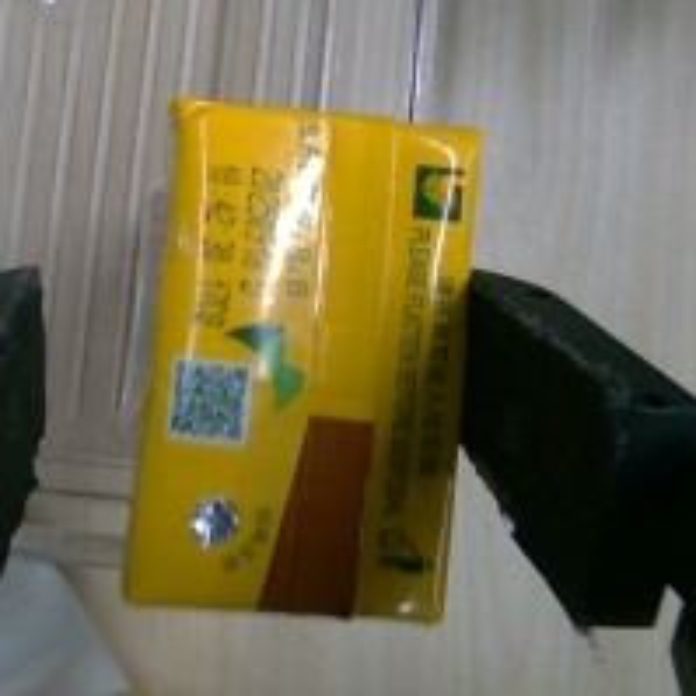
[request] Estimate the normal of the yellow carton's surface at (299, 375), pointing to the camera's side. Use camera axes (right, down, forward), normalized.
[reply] (0.28, 0.04, -0.96)
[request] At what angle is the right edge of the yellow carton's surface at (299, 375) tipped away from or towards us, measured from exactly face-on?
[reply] away from us by 13°
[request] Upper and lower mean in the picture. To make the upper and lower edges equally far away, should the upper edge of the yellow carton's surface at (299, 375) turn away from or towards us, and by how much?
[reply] turn it away from us by 4°
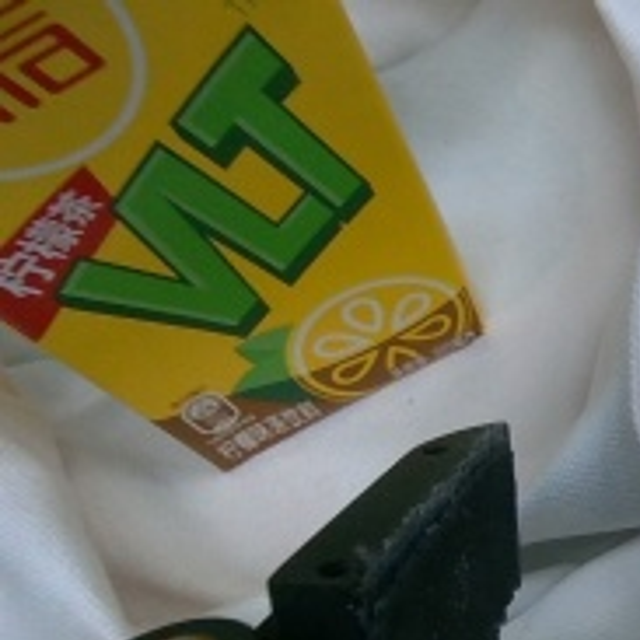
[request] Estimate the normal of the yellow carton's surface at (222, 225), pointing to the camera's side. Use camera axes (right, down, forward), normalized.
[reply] (0.31, 0.68, -0.66)
